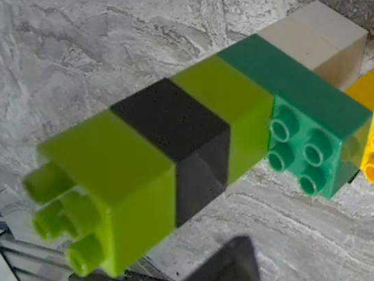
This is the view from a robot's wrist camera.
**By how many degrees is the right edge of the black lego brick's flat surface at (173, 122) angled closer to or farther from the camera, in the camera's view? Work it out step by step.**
Normal (right, down, forward): (-0.03, -0.66, -0.75)
Result: Closer to the camera by 3°.

